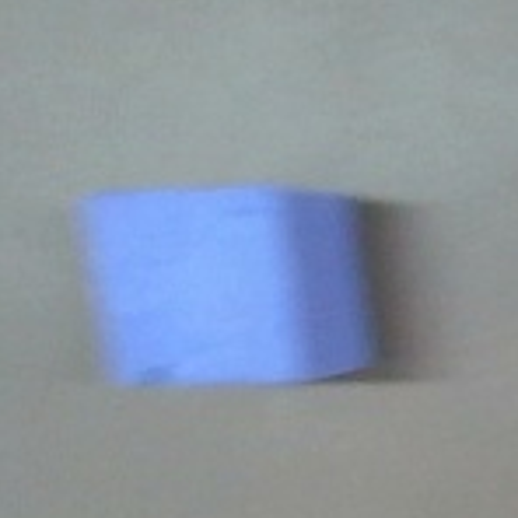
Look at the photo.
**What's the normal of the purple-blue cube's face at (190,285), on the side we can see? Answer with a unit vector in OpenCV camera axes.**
[-0.41, 0.06, -0.91]

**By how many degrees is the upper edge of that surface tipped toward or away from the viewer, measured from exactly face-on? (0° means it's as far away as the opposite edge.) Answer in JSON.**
{"direction": "toward", "degrees": 5}

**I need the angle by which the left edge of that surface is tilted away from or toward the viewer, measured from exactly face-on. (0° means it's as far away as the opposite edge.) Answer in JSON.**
{"direction": "away", "degrees": 26}

